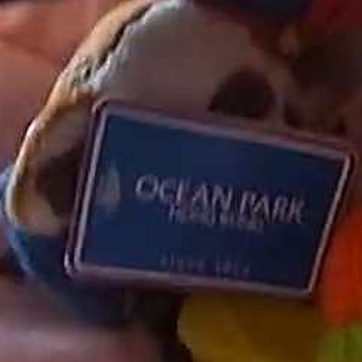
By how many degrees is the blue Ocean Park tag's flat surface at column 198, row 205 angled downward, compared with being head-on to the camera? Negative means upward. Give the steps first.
Normal (right, down, forward): (0.07, 0.14, -0.99)
Result: 9
